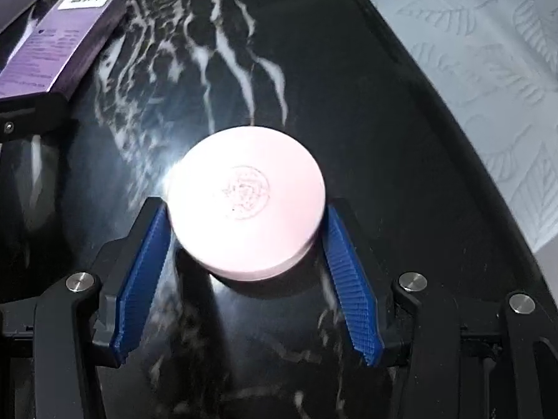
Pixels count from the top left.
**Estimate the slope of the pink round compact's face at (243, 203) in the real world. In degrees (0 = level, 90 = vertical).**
4 deg

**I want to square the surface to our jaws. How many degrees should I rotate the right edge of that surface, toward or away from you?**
turn it 6 deg away from me

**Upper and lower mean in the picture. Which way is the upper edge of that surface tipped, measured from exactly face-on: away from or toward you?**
away

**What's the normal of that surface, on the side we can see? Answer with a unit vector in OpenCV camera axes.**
(-0.02, -0.33, -0.94)

